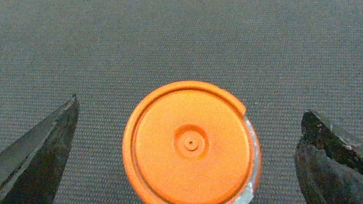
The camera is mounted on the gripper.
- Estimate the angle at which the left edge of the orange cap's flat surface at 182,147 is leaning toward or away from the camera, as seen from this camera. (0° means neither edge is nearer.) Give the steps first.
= Normal (right, down, forward): x=0.08, y=-0.29, z=-0.95
Result: 5 deg toward the camera
